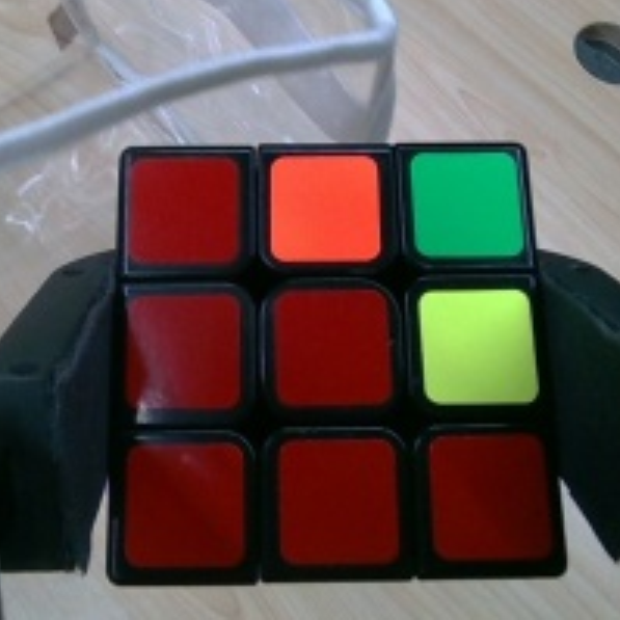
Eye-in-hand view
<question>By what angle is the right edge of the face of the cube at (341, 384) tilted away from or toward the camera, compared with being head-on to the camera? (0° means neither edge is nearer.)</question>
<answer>away by 6 degrees</answer>
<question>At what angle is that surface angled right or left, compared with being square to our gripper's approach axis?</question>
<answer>left by 2 degrees</answer>
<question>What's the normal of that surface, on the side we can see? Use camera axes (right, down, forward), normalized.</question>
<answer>(0.06, -0.16, -0.99)</answer>
